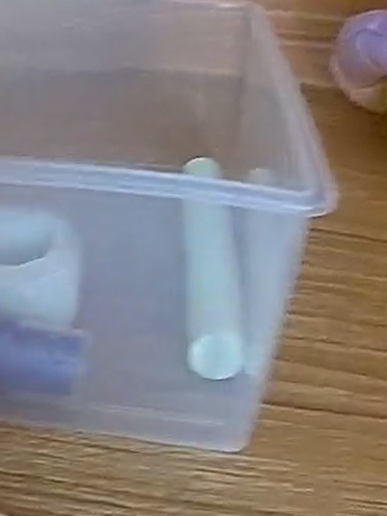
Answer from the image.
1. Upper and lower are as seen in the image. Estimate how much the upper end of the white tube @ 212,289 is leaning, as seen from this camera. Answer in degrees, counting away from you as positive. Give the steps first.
Ends: upper 205,198; lower 217,380
Axis, lower to upper (right, down, forward): (-0.06, -0.81, -0.58)
Result: -39
